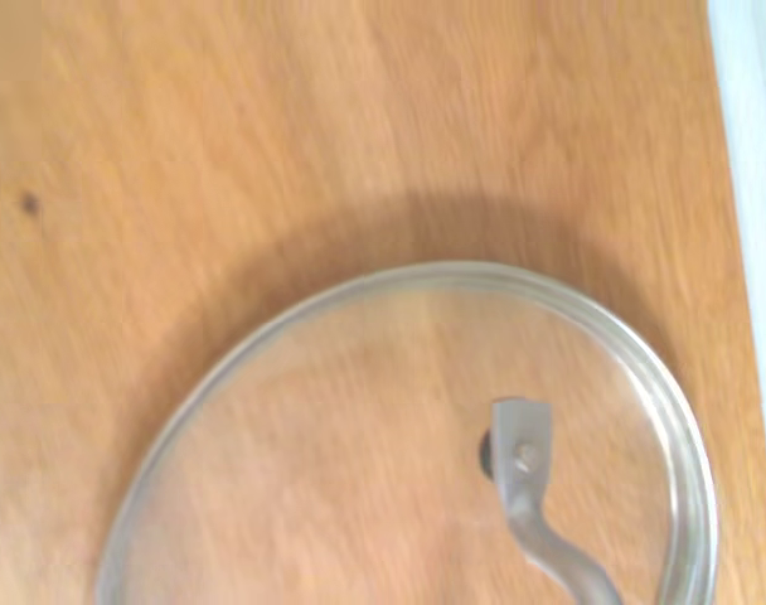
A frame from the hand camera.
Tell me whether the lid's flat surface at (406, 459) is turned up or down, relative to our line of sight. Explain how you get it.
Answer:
Normal (right, down, forward): [0.37, 0.08, -0.93]
Result: down
